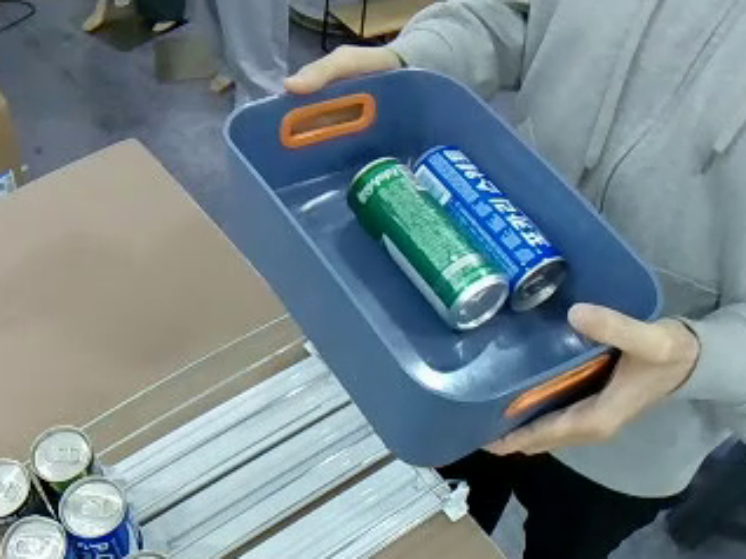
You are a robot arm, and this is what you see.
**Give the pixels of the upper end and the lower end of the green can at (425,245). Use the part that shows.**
(361,170) and (487,320)

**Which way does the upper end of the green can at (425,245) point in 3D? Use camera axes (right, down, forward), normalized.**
(-0.54, -0.69, 0.49)

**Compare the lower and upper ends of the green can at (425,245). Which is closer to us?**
lower

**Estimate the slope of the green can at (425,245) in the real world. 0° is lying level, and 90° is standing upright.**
3 degrees

